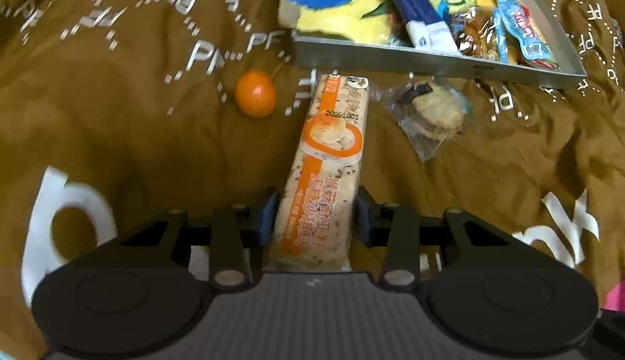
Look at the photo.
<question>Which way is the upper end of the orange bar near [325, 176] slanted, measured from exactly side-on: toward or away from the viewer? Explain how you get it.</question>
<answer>Ends: upper [349, 73]; lower [299, 277]
Axis, lower to upper (right, down, forward): (0.23, -0.83, 0.51)
Result: Away.</answer>
